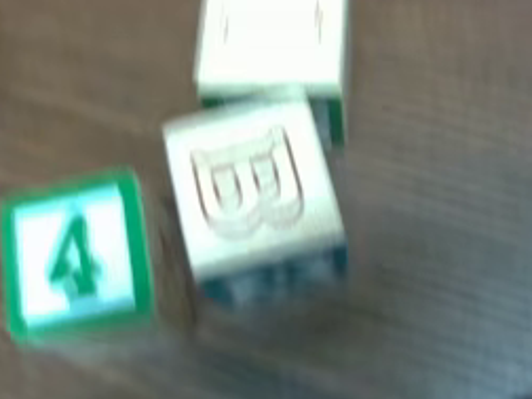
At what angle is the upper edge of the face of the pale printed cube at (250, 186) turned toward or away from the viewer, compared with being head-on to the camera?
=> 21° away
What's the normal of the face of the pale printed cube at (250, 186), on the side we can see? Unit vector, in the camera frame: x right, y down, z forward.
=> [-0.13, -0.33, -0.93]
